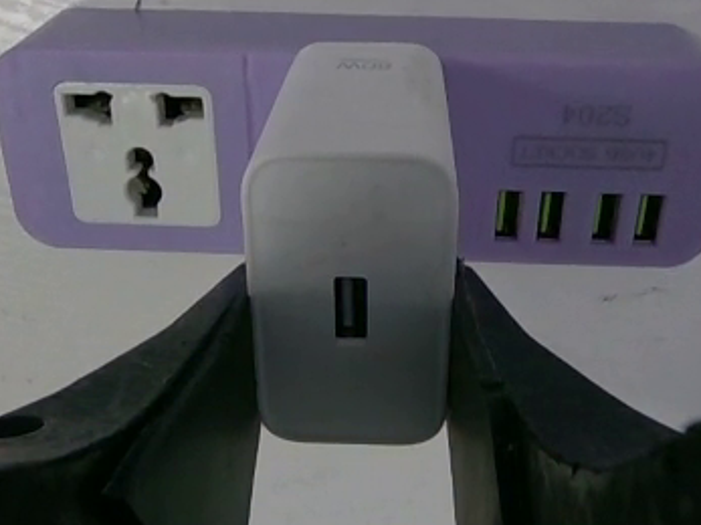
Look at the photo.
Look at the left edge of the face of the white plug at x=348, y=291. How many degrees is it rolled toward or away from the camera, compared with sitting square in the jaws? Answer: Toward the camera by 1°.
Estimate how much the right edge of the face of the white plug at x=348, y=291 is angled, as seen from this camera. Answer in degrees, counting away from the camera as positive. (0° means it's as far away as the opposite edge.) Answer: -3
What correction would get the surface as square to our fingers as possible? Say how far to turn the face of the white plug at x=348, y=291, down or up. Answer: Turn it down by 25°.
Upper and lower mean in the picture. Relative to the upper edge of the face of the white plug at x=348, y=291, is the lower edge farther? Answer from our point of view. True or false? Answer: True.
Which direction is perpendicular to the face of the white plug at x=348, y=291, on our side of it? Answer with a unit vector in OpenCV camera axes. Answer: [-0.04, 0.51, -0.86]
